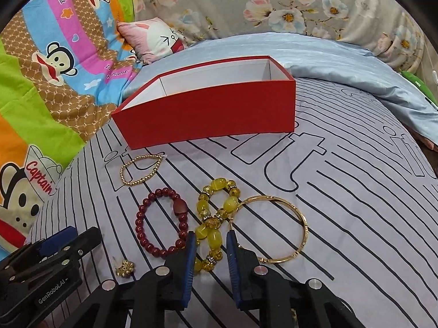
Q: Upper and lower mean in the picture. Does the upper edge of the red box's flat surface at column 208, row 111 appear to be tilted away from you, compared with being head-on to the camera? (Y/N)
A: N
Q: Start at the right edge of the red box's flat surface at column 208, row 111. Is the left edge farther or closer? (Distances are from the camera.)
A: farther
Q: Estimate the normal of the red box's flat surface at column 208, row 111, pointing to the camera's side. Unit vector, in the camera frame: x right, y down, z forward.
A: [-0.09, 0.71, -0.69]
